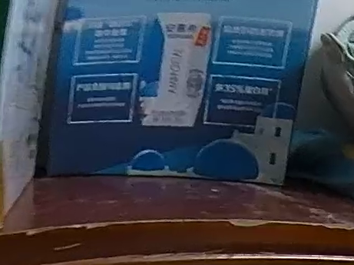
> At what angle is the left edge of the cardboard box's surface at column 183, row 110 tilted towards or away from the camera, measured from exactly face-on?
10 deg away
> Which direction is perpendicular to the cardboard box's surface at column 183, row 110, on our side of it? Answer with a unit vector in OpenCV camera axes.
x=-0.18, y=0.00, z=-0.98
